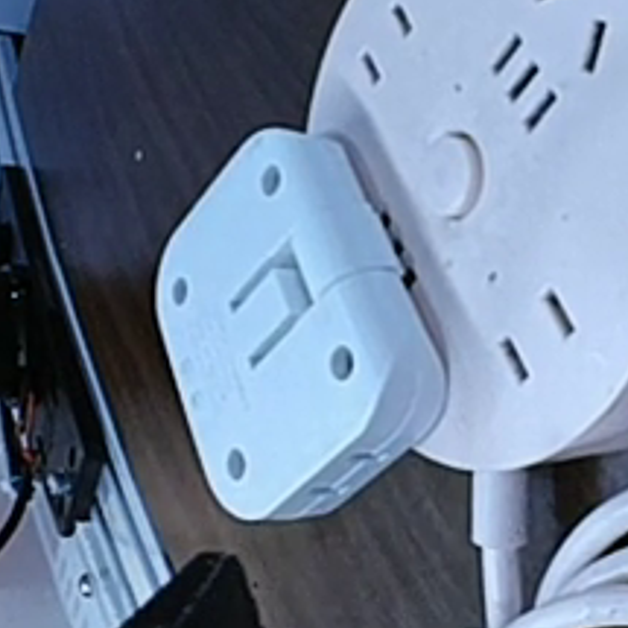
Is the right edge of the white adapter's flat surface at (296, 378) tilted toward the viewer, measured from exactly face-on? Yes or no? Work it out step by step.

Normal (right, down, forward): [-0.76, -0.08, -0.64]
Result: yes

